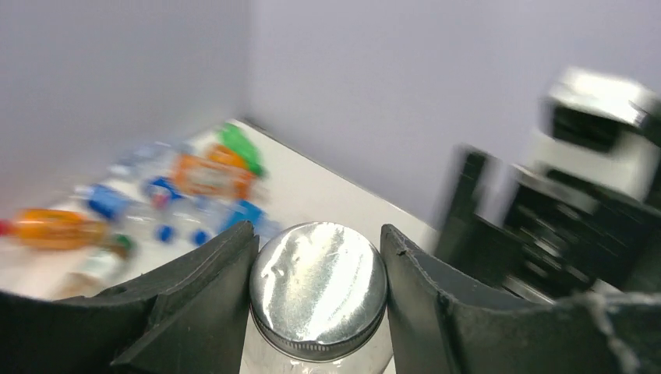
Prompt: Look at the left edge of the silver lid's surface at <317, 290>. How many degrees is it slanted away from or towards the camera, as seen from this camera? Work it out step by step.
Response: Normal (right, down, forward): [-0.01, -0.68, -0.73]
Result: Away from the camera by 2 degrees.

